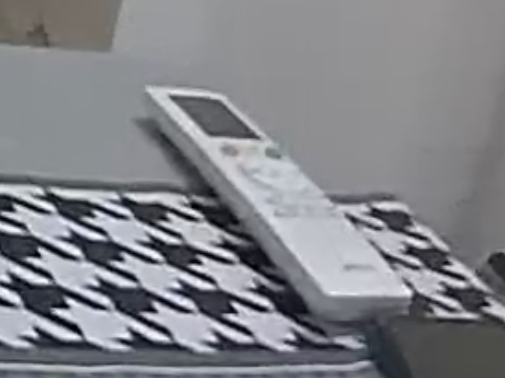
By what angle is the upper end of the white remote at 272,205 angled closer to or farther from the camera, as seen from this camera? Farther by 49°.
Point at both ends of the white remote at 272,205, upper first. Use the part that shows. 157,76 and 378,339
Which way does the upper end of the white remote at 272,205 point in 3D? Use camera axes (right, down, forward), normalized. (-0.46, -0.47, 0.76)
